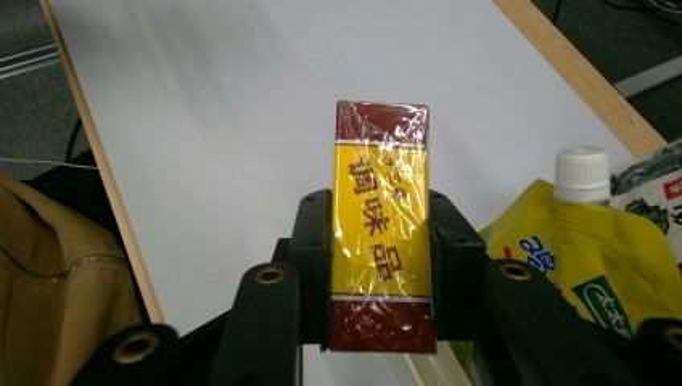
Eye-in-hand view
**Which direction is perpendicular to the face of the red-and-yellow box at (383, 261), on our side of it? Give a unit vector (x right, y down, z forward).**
[0.01, -0.26, -0.97]

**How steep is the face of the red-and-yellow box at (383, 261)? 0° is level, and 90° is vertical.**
7°.

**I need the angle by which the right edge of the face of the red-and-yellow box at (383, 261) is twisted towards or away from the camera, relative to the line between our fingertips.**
0°.

